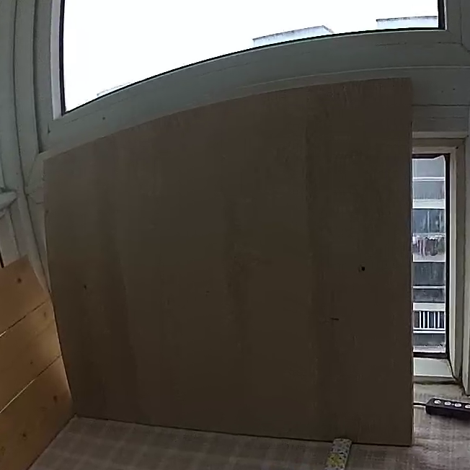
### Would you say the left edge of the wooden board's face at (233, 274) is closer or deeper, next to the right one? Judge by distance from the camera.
Deeper.

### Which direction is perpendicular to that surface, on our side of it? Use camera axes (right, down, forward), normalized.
x=-0.47, y=0.06, z=-0.88

